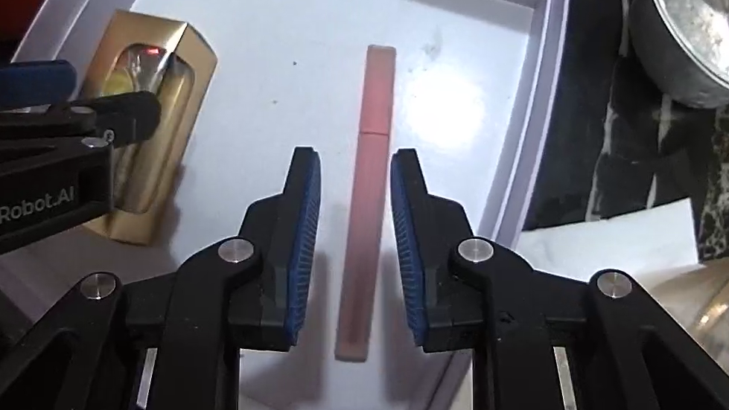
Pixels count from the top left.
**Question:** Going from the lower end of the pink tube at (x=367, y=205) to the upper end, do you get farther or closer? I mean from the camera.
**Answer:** Farther.

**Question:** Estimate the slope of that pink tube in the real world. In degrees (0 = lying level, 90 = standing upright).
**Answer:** 2 deg.

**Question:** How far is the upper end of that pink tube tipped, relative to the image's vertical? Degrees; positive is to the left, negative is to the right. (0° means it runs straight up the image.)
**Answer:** -6

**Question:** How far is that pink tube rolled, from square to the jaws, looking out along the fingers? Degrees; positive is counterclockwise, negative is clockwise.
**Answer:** -8

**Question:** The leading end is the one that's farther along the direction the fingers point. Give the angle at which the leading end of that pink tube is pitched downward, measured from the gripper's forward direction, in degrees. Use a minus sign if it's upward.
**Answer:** -47

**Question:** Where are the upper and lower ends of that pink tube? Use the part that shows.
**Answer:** (x=381, y=46) and (x=351, y=362)

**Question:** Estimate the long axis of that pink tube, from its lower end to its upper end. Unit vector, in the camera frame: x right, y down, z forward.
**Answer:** (0.09, -0.99, 0.14)

